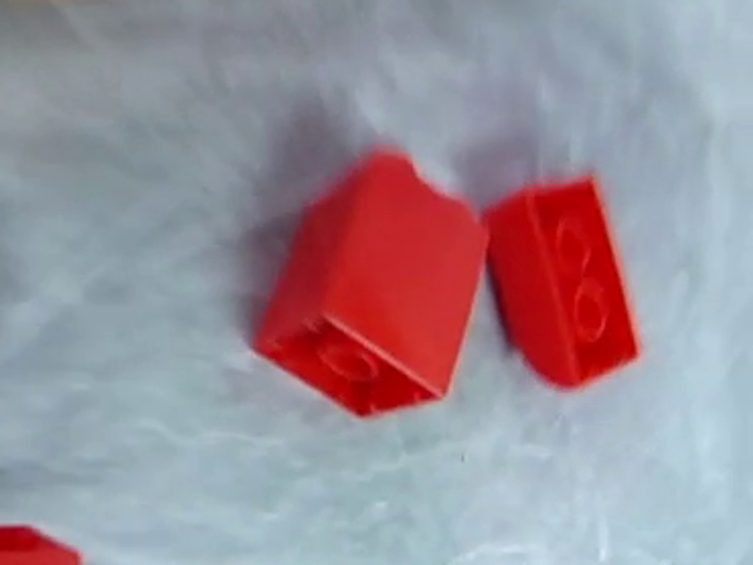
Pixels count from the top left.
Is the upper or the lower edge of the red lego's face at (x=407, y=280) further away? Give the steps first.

Normal (right, down, forward): (0.54, -0.26, -0.80)
Result: the upper edge

